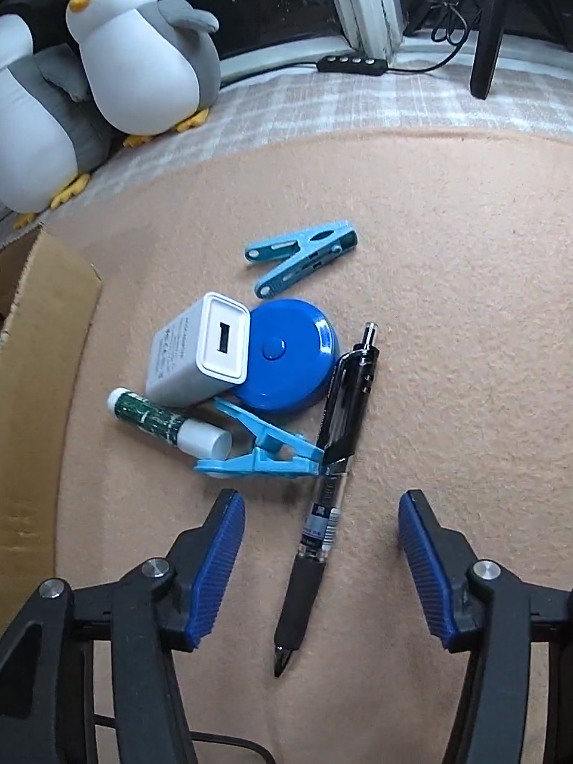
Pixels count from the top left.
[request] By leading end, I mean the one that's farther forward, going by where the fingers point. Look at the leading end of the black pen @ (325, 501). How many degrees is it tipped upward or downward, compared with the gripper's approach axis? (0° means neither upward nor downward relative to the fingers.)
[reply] 63 degrees up
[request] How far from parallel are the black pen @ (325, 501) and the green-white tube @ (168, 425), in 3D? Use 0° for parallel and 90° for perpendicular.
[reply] 83 degrees
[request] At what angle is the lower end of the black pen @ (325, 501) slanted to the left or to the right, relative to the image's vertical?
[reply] 14 degrees left
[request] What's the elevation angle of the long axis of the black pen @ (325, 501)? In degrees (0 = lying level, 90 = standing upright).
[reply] 2 degrees
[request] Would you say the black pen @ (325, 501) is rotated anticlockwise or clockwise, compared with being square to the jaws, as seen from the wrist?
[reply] clockwise
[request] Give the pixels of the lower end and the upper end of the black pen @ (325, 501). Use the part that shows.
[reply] (279, 677) and (366, 321)
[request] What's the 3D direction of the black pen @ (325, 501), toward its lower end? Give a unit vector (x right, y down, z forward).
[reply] (-0.26, 0.94, -0.23)
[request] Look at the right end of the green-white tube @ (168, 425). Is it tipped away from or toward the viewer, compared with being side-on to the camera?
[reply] toward
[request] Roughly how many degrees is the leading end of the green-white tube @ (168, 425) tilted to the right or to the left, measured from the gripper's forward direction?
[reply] 67 degrees left
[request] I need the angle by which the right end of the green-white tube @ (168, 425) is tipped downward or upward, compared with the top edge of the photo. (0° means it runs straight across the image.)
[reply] 25 degrees down
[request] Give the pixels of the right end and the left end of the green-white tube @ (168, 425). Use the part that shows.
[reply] (229, 452) and (108, 396)
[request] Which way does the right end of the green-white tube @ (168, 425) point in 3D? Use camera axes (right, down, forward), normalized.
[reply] (0.87, 0.26, -0.42)
